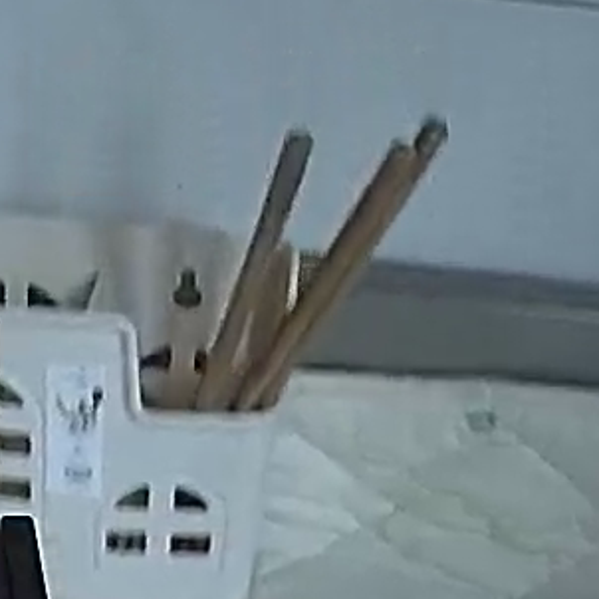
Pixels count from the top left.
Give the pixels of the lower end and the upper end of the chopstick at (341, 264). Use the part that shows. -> (242, 410) and (435, 115)
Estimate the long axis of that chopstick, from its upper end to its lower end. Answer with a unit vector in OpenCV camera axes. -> (-0.36, 0.54, 0.76)
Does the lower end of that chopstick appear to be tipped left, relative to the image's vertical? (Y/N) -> Y
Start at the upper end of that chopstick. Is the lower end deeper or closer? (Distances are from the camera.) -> Deeper.
